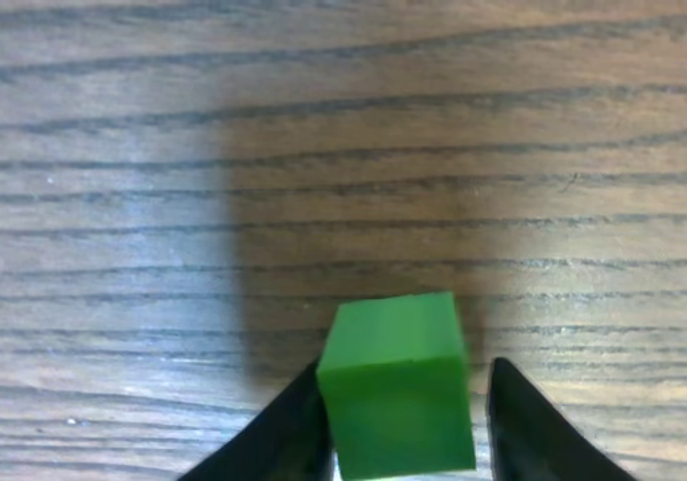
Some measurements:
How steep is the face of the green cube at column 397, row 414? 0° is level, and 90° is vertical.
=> 4 deg
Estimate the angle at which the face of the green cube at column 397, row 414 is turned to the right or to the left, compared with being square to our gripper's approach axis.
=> 3 deg to the right
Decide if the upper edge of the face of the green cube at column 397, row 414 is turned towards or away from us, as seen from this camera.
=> towards us
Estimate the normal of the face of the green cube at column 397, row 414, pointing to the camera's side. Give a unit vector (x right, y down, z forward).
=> [-0.11, 0.20, -0.97]
